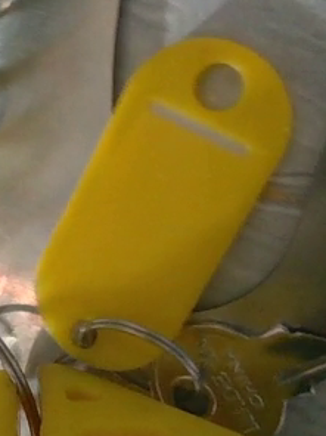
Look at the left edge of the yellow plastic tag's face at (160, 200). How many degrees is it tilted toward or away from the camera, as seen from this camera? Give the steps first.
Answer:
Normal (right, down, forward): [-0.18, 0.11, -0.98]
Result: Away from the camera by 11°
